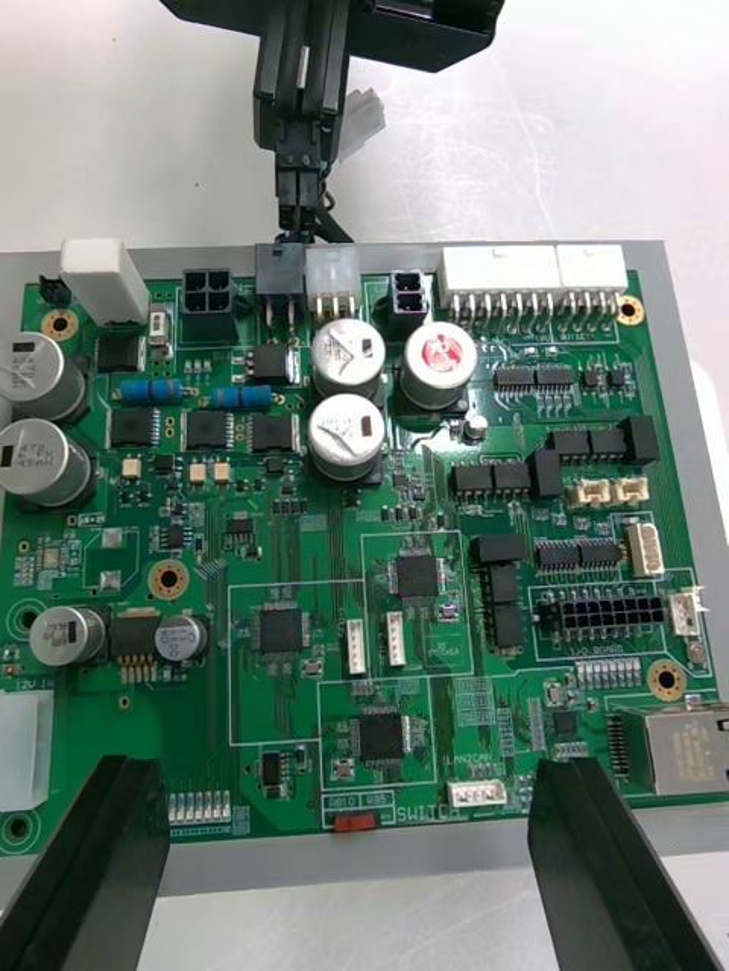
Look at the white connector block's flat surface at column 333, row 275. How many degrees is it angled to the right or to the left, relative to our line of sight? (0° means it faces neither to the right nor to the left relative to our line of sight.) 5 degrees right
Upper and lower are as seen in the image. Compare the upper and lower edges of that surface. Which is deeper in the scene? upper
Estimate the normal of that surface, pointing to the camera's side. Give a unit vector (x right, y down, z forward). (0.12, -0.22, -0.97)
